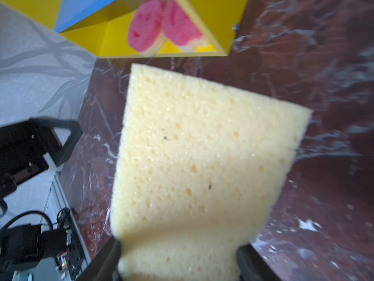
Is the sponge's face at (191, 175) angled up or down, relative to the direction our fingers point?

Up

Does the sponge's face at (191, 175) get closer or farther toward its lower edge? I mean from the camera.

Farther

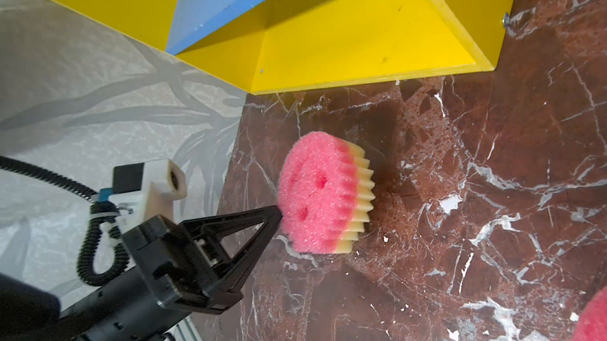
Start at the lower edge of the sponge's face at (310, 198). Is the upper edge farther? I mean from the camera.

Yep

